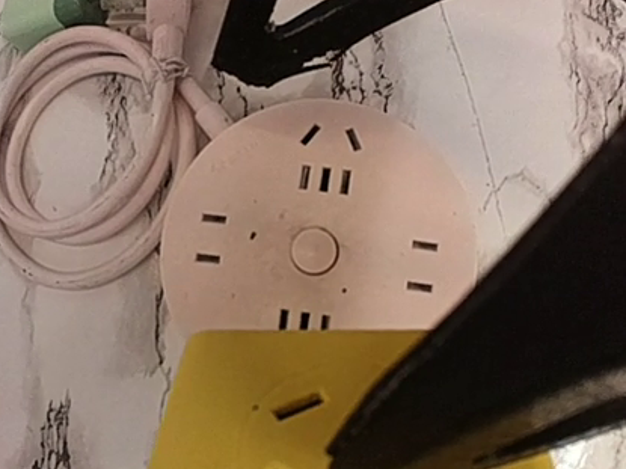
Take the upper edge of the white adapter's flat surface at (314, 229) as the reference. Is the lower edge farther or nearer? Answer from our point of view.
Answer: nearer
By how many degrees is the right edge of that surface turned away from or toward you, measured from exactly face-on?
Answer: toward by 5°
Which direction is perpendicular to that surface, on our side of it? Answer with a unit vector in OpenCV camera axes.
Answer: [-0.09, -0.16, -0.98]
